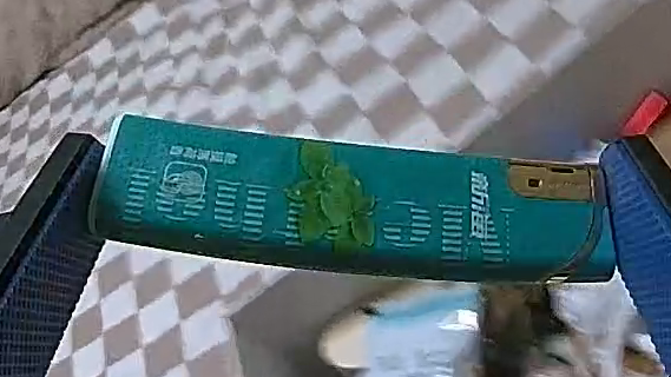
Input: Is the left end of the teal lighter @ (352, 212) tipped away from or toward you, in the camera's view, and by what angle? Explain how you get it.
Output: Ends: left (90, 170); right (618, 230)
Axis, right to left (right, down, forward): x=-0.99, y=-0.12, z=0.00
Result: toward by 2°
